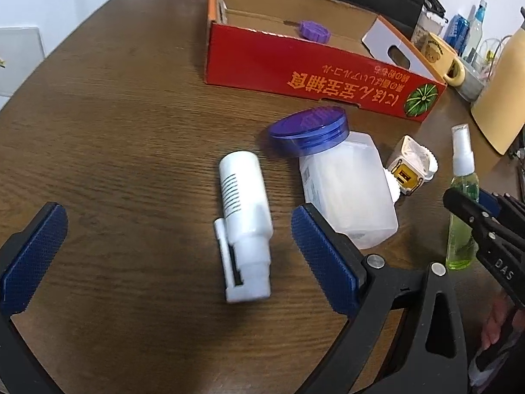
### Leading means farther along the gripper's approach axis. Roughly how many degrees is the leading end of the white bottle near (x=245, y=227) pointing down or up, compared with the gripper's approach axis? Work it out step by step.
Ends: upper (x=242, y=150); lower (x=244, y=302)
Axis, lower to upper (right, down, forward): x=-0.07, y=-0.94, z=0.33
Fingers: x=-0.29, y=-0.50, z=0.81
Result: 40° up

